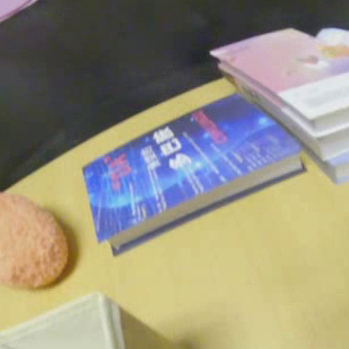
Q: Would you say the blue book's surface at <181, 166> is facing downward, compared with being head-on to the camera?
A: No.
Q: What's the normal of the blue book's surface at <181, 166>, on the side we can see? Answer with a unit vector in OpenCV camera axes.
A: [-0.42, -0.65, -0.64]
